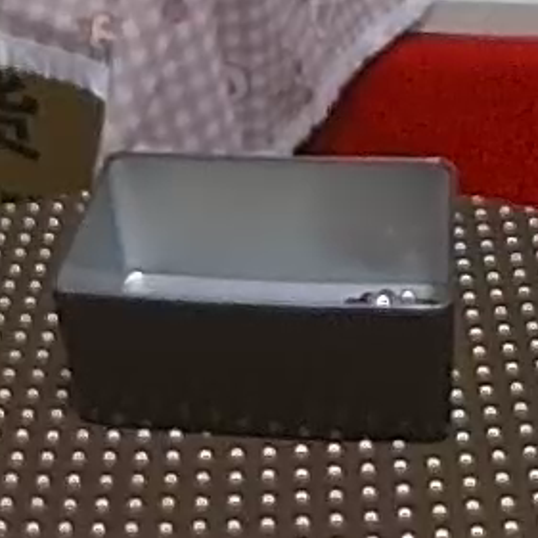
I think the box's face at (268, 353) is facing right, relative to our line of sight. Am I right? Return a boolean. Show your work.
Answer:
Normal (right, down, forward): x=-0.12, y=0.62, z=-0.77
Result: false
